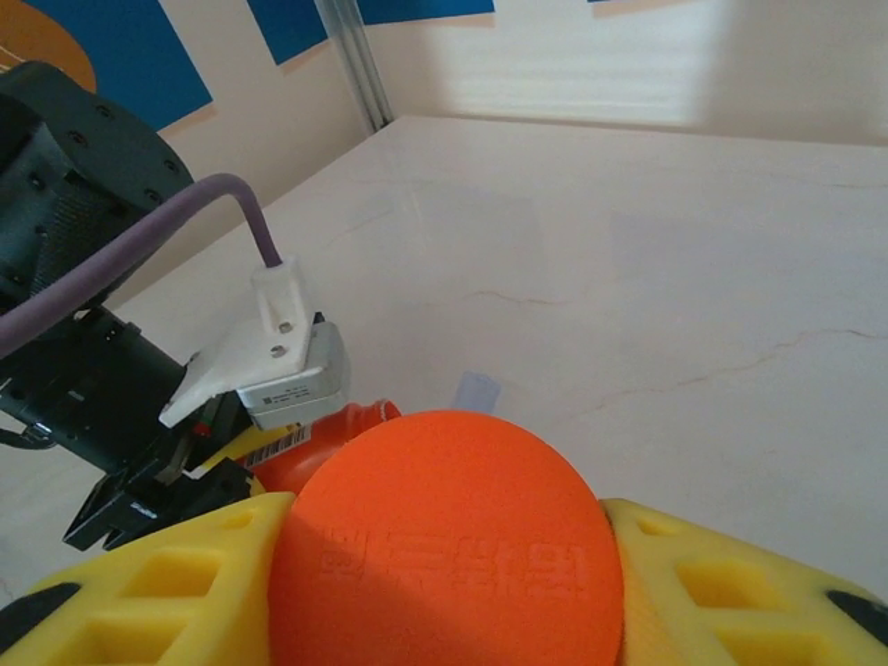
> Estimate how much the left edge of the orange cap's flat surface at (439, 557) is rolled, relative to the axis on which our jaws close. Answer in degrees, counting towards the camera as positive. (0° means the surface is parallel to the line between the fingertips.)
-1
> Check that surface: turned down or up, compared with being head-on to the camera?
up
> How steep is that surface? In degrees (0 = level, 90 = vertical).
23 degrees
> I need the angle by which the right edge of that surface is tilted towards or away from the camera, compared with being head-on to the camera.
1 degree towards
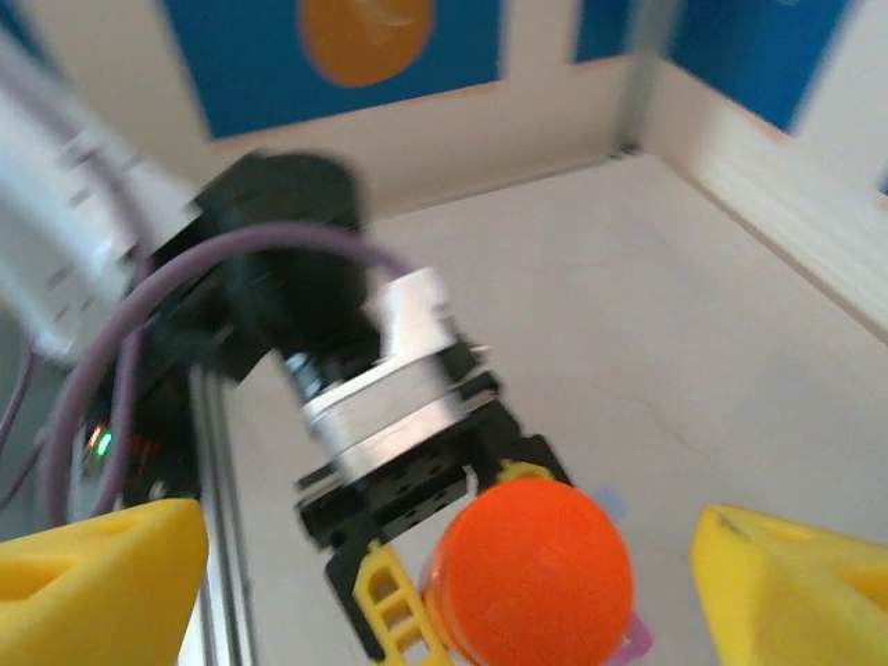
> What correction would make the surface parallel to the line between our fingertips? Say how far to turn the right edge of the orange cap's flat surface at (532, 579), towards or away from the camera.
turn it 7 degrees towards the camera
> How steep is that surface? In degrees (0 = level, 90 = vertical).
20 degrees
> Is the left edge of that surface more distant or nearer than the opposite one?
nearer
